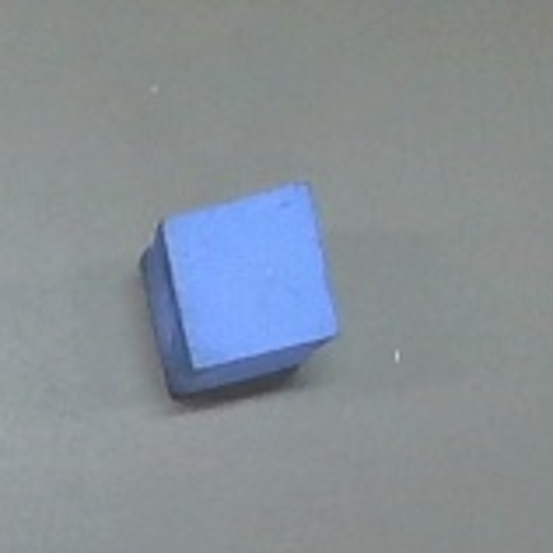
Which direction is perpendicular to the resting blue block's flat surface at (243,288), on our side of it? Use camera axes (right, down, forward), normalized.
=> (0.17, -0.21, -0.96)
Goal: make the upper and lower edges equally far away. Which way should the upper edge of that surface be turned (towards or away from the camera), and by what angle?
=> Turn it 12° towards the camera
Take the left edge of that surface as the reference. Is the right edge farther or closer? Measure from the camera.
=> Farther
